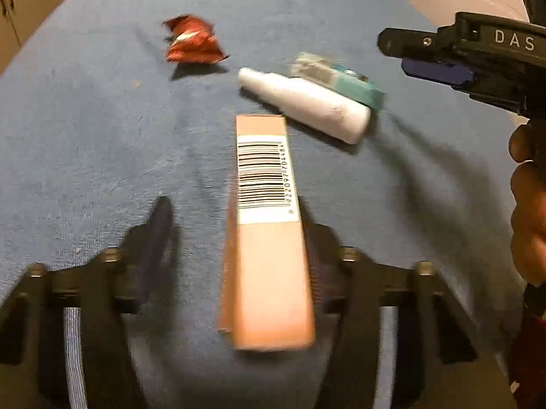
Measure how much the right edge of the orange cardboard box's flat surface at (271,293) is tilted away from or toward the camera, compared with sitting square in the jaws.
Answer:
toward the camera by 3°
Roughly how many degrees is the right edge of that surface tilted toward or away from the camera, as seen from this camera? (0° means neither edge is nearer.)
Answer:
away from the camera by 6°
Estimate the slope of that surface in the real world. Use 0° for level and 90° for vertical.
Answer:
11°
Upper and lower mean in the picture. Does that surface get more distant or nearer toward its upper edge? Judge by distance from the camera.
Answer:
more distant
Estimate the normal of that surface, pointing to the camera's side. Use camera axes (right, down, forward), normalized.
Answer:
(0.09, -0.53, -0.84)
